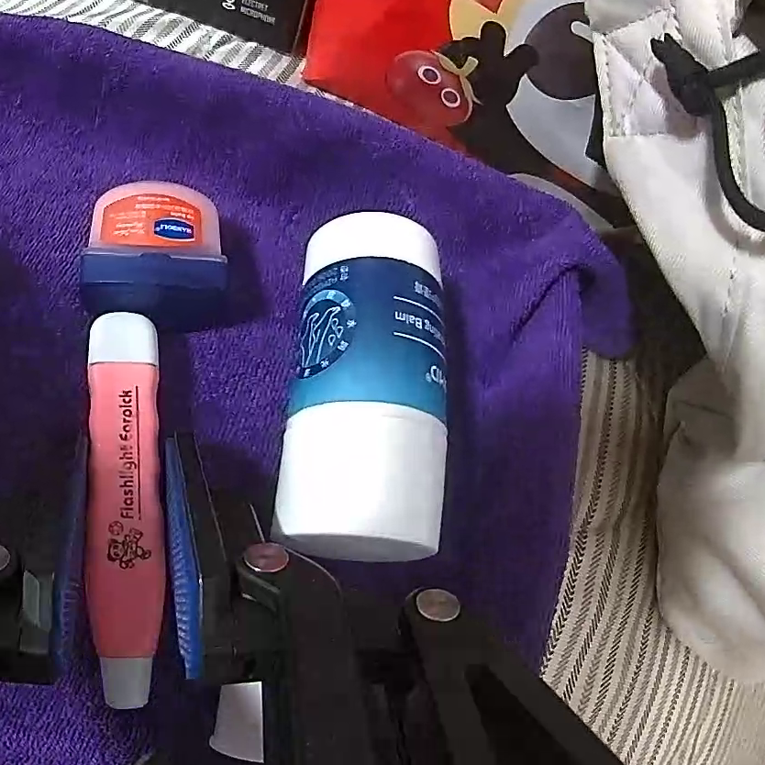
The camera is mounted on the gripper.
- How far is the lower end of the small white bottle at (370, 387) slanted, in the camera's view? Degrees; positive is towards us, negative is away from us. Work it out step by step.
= Ends: lower (347, 560); upper (377, 213)
Axis, upper to lower (right, down, forward): [-0.06, 0.91, -0.41]
Result: 26
